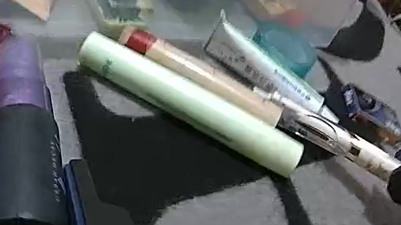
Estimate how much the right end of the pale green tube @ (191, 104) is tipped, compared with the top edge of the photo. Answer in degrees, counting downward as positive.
29

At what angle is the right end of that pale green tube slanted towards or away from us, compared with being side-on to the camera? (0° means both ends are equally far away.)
3° away from us

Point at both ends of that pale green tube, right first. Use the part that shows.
(296, 165) and (82, 44)

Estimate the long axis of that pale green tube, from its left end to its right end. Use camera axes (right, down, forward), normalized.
(0.87, 0.48, 0.07)

